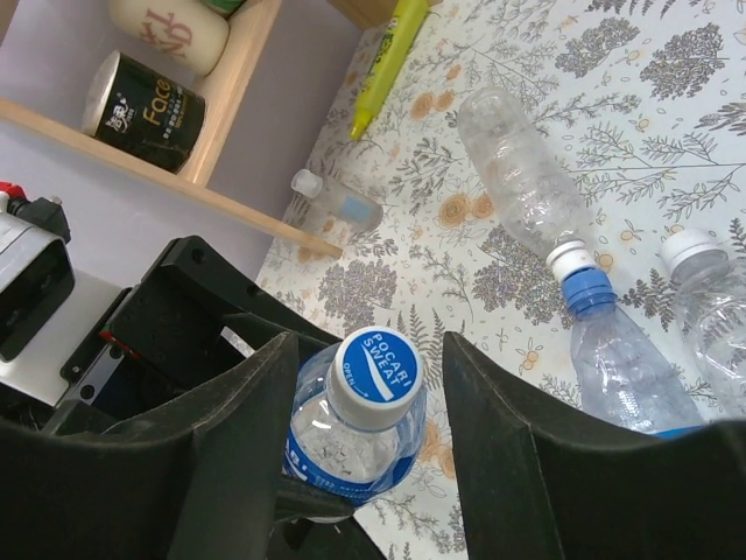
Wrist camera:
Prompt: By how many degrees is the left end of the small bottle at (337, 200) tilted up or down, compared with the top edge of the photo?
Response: up by 28°

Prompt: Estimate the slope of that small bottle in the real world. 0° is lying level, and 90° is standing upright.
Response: 82°

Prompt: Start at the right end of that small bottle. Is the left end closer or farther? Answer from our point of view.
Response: closer

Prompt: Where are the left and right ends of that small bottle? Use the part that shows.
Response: (293, 177) and (379, 222)

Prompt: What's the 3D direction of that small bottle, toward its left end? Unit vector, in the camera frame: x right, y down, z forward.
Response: (-0.78, -0.35, -0.51)

